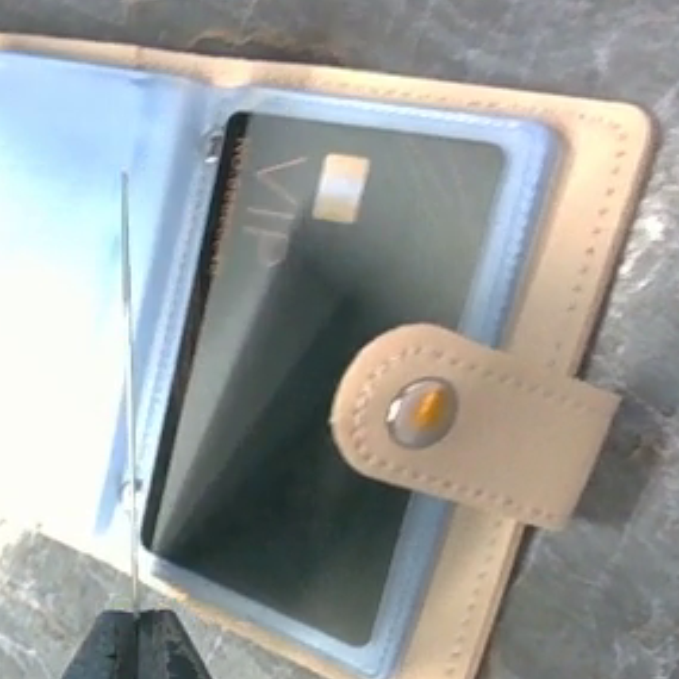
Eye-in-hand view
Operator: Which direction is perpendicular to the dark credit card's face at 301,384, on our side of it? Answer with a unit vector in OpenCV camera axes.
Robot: [-0.48, -0.06, -0.88]
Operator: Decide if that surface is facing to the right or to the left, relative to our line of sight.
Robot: Left.
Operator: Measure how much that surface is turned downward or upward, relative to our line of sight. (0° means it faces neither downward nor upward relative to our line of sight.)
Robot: Up by 1°.
